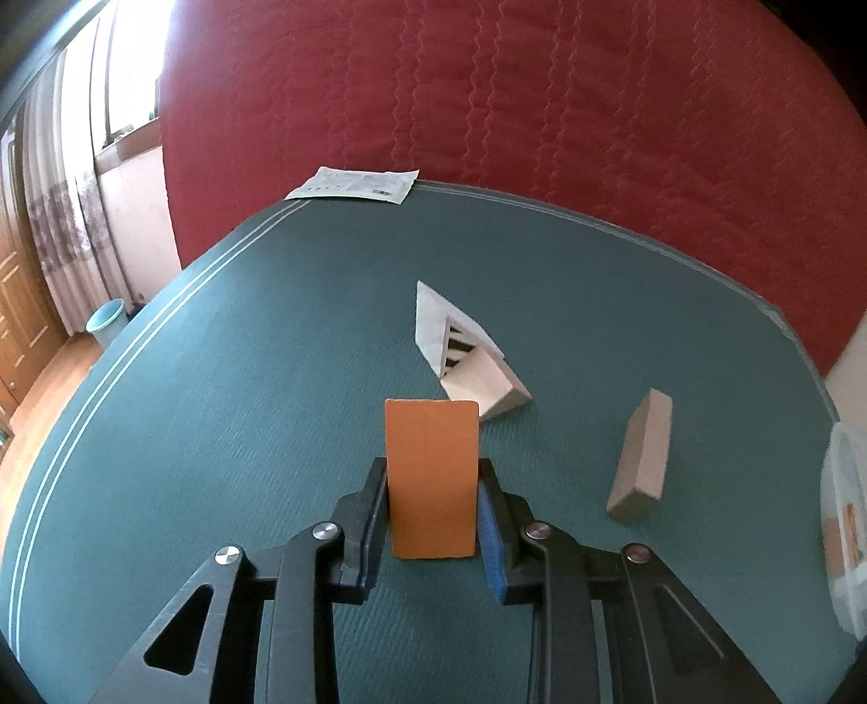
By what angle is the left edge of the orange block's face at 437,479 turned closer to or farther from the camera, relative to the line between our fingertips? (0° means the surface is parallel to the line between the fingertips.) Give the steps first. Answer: Normal (right, down, forward): x=0.02, y=-0.03, z=-1.00
Line between the fingertips: x=1.00, y=0.01, z=0.00
Result: 1 deg closer.
